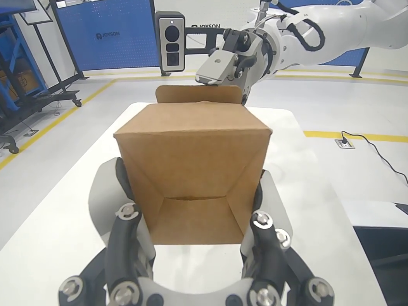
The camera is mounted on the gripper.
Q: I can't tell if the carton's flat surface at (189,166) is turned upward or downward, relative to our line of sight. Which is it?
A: down
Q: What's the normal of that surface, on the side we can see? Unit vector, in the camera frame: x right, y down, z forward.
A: (0.04, 0.39, -0.92)
